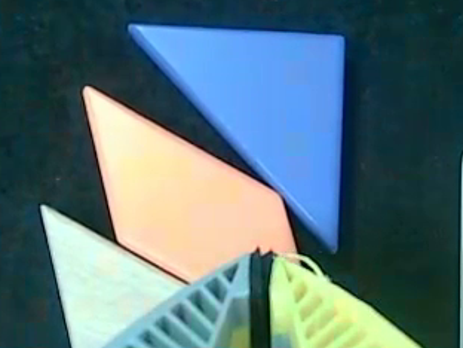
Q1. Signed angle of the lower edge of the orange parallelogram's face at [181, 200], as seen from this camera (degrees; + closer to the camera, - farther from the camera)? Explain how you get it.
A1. Normal (right, down, forward): (-0.09, -0.13, -0.99)
Result: 6

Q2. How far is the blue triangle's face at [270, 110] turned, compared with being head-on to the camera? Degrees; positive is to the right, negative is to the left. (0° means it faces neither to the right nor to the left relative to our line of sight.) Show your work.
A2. Normal (right, down, forward): (-0.08, -0.17, -0.98)
Result: -1

